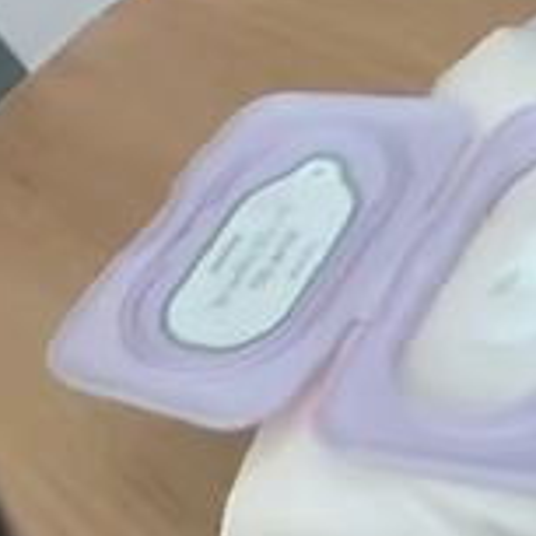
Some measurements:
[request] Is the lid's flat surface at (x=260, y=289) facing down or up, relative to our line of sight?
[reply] Up.
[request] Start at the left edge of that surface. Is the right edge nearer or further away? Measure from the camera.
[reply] Nearer.
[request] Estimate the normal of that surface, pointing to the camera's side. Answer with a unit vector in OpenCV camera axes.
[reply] (-0.37, -0.72, -0.59)
